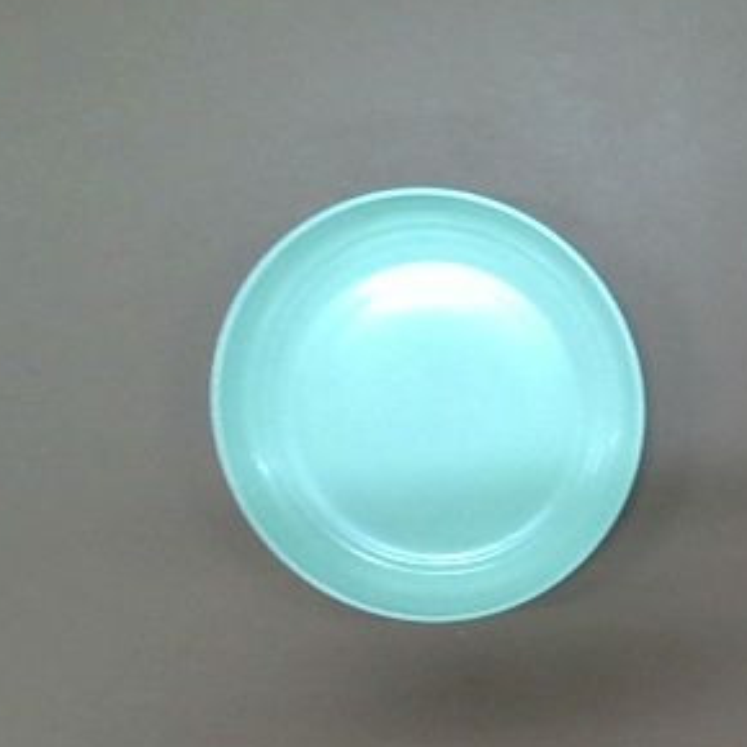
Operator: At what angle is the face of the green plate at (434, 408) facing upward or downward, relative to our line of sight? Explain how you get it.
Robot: Normal (right, down, forward): (-0.17, 0.07, -0.98)
Result: Down by 6 deg.
